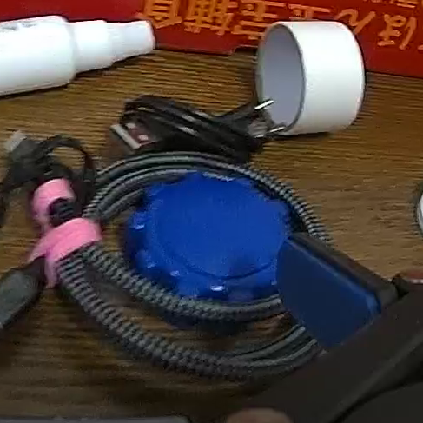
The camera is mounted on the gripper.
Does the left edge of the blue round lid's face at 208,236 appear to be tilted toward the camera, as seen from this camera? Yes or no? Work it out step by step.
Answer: Normal (right, down, forward): [0.20, -0.68, -0.70]
Result: yes
